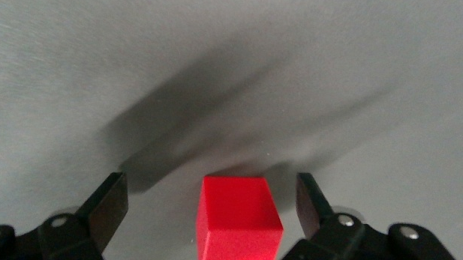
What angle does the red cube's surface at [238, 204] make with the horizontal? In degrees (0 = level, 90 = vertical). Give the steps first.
Normal (right, down, forward): [0.13, -0.84, -0.53]
Up: [0.17, 0.51, -0.84]
Result: 88 degrees.
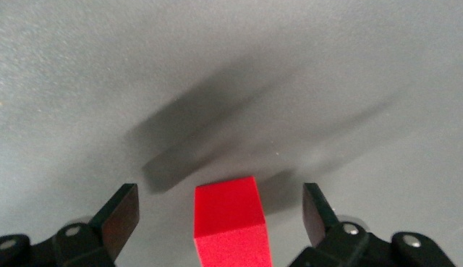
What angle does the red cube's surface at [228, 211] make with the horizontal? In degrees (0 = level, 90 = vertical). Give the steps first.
Normal (right, down, forward): [-0.17, -0.85, -0.50]
Up: [0.12, 0.49, -0.86]
Result: 90 degrees.
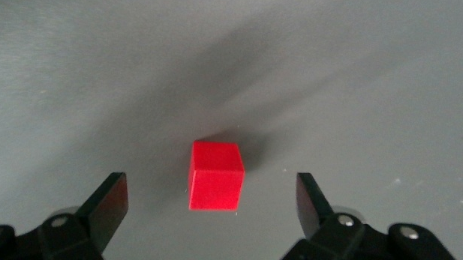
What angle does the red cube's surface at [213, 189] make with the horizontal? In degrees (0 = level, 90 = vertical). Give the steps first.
Normal (right, down, forward): [0.15, 0.51, -0.85]
Up: [0.15, 0.50, -0.85]
Result: 0 degrees.
